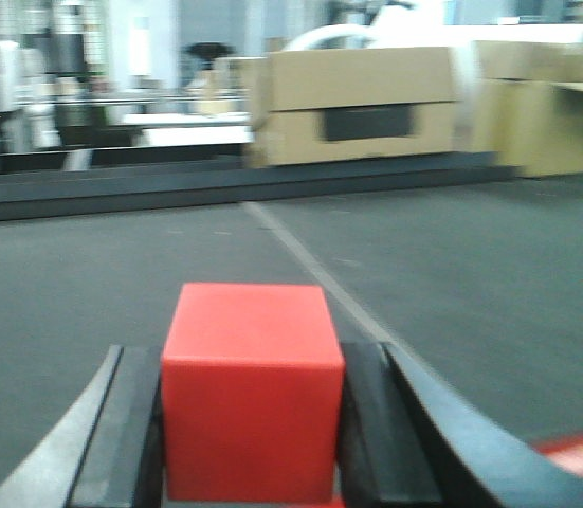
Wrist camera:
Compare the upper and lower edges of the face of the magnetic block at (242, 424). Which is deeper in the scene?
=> The lower edge
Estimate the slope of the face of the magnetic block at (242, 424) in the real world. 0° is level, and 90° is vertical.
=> 89 degrees
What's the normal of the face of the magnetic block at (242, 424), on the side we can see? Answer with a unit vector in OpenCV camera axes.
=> (0.07, 0.37, -0.93)
